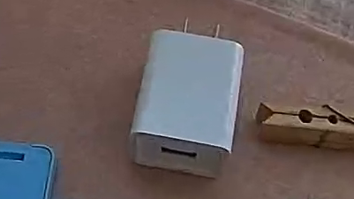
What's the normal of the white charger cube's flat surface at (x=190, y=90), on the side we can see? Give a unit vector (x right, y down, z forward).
[0.10, -0.54, -0.83]
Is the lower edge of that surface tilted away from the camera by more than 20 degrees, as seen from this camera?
no
